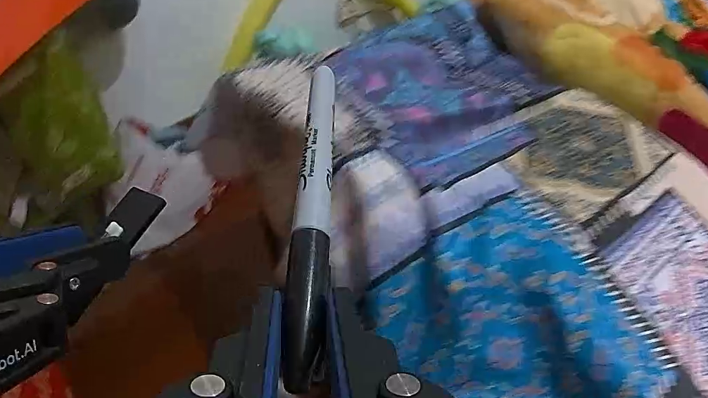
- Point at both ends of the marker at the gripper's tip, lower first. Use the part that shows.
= (297, 393) and (324, 66)
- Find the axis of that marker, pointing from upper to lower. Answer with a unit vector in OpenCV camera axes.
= x=-0.01, y=0.80, z=-0.60
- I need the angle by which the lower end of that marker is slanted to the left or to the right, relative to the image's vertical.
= Left by 5 deg.
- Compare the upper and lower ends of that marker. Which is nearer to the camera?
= Lower.
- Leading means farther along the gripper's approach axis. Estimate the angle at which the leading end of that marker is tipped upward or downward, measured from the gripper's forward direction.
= Up by 38 deg.
